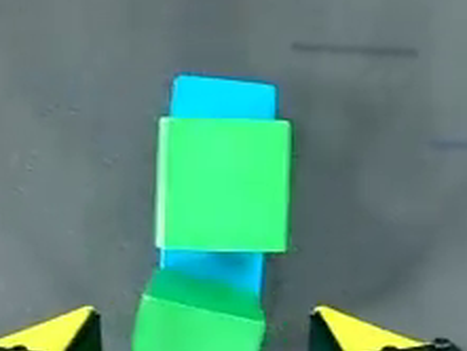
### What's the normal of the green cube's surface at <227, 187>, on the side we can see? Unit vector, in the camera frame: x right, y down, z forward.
(0.03, -0.01, -1.00)

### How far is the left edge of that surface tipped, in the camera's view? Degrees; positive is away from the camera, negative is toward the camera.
-1

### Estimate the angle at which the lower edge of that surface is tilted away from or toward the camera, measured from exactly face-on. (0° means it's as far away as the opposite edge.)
away from the camera by 1 degree

